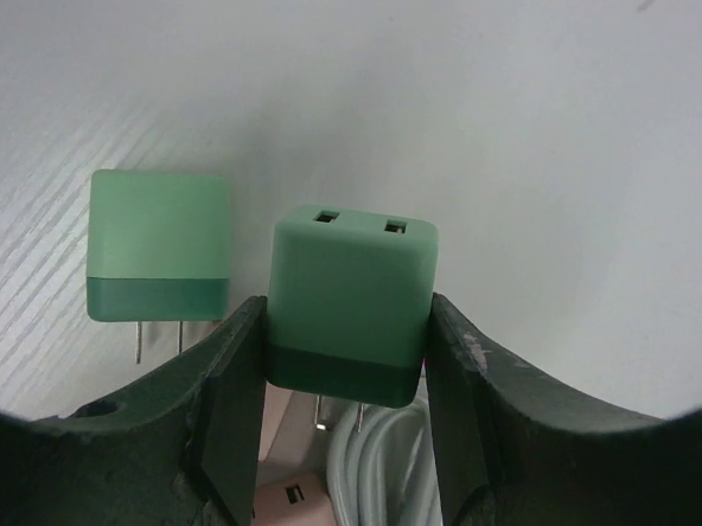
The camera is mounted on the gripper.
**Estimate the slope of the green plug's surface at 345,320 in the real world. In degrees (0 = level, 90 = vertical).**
24 degrees

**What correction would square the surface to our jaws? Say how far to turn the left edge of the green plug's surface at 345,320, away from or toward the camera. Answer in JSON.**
{"turn": "toward", "degrees": 5}

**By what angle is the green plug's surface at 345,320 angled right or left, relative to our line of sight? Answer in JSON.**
{"direction": "left", "degrees": 6}

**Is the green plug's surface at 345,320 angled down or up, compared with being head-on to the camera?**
down

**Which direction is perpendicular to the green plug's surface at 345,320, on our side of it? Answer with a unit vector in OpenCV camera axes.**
x=-0.09, y=0.26, z=-0.96

